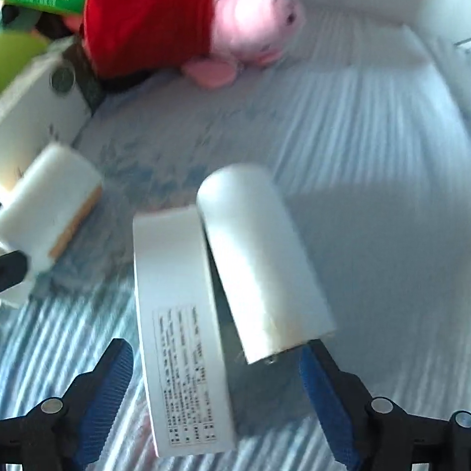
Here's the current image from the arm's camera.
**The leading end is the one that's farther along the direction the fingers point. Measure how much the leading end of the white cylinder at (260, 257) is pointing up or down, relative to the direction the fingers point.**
up by 52°

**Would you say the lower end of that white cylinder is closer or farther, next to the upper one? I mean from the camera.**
closer

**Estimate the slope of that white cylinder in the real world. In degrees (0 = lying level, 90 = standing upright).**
1°

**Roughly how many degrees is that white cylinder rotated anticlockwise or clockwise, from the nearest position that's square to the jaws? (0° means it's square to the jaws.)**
anticlockwise by 19°

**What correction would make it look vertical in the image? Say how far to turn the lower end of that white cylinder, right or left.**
turn it left by 19°

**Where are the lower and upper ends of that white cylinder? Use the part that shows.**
(291, 349) and (227, 167)

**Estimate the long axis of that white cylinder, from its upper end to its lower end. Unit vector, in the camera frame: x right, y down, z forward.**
[0.29, 0.85, -0.44]

